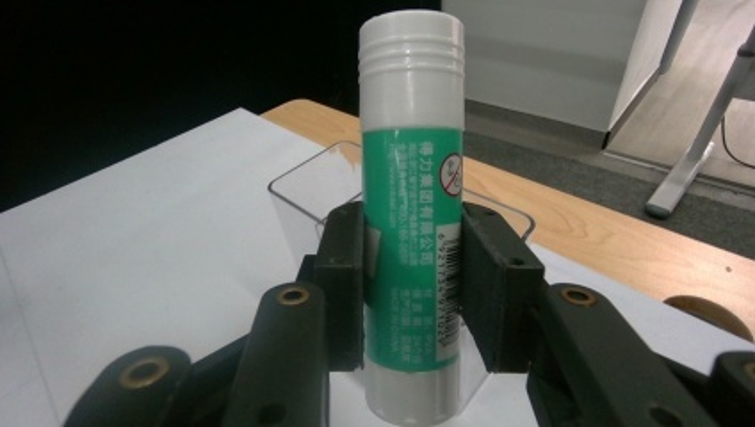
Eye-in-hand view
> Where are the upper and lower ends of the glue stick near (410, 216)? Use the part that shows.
(409, 11) and (411, 424)
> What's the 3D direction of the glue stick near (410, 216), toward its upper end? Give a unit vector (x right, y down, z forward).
[-0.01, -0.99, -0.11]
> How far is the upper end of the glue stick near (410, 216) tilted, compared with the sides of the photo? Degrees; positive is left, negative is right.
0
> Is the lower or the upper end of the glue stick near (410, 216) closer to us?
The upper end
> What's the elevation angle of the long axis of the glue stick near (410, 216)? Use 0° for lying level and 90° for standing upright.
56 degrees
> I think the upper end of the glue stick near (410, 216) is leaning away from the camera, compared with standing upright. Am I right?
Yes
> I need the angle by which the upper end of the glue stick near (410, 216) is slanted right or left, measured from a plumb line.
0 degrees
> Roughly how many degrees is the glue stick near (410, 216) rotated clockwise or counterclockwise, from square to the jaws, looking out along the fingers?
1 degree counterclockwise
